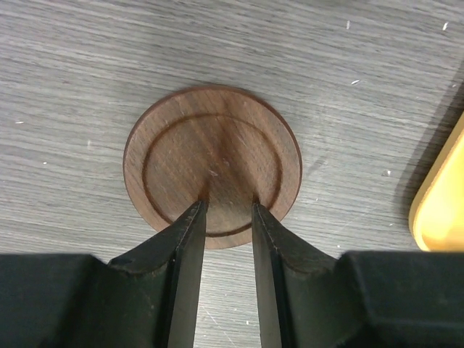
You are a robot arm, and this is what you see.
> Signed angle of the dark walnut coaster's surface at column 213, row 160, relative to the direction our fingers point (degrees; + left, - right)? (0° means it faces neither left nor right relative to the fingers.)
-2
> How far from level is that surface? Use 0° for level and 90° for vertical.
1 degree
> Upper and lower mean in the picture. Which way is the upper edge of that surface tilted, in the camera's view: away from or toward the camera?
toward the camera
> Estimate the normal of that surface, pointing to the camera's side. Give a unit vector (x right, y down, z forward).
x=0.03, y=0.43, z=-0.90
